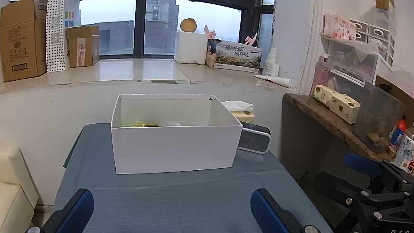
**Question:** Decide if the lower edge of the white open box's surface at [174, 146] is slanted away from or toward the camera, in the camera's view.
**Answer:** away

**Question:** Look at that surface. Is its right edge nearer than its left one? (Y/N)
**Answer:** N

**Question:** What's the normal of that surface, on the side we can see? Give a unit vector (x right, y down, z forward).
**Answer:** (0.31, 0.44, -0.84)

